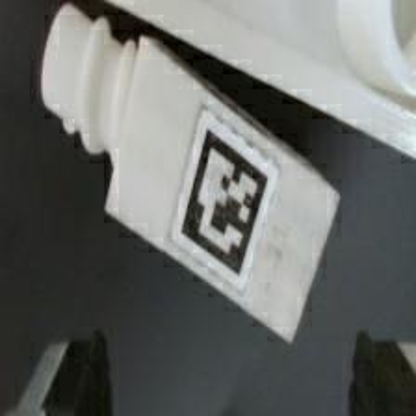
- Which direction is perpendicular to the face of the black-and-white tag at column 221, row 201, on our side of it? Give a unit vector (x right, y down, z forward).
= (-0.01, 0.26, -0.96)
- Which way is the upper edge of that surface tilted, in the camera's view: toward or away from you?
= Toward me.
